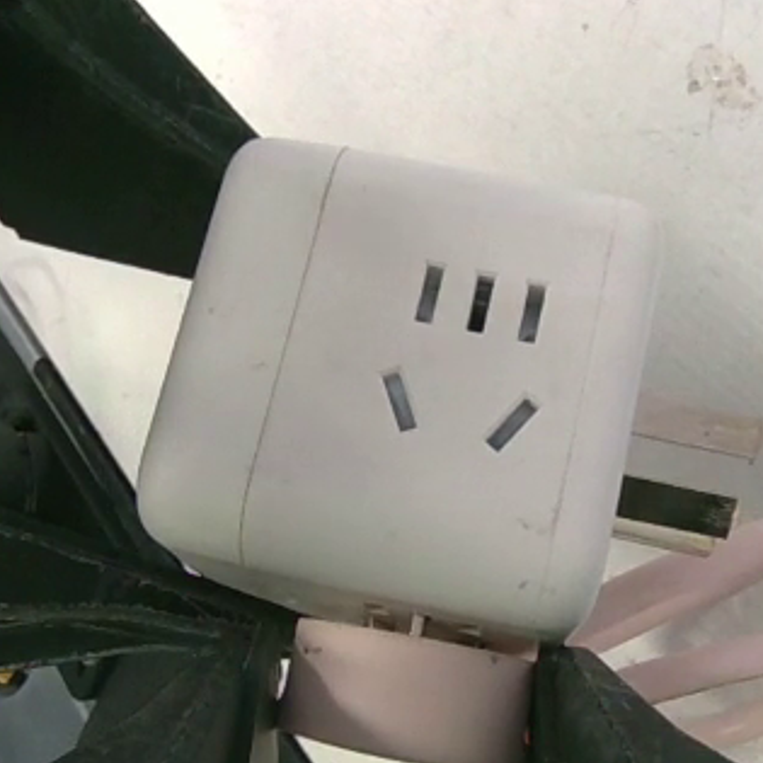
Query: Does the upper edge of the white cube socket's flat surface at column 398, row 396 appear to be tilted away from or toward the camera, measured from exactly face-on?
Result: Away.
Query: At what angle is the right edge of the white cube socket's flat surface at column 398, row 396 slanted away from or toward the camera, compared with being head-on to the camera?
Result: 5 deg toward.
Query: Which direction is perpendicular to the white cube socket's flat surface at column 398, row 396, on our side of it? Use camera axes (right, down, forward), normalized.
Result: [-0.10, -0.31, -0.94]
